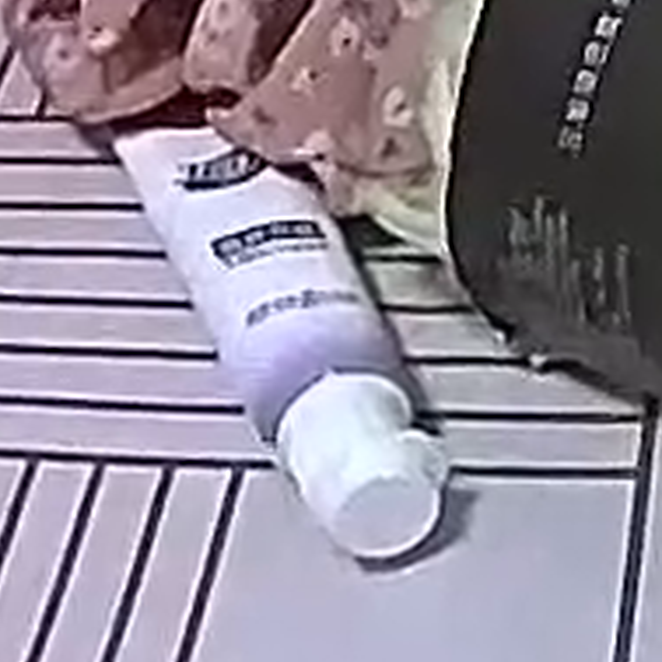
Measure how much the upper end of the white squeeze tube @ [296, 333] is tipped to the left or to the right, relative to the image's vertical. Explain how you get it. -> Ends: upper [170, 113]; lower [426, 551]
Result: 30° left
